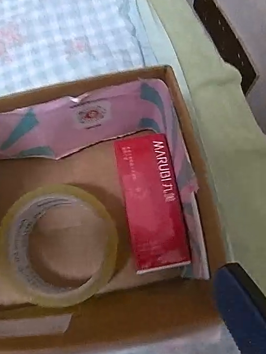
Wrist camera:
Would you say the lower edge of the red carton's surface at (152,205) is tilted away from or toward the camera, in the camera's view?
toward the camera
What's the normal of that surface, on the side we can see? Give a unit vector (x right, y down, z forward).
x=-0.05, y=-0.24, z=-0.97
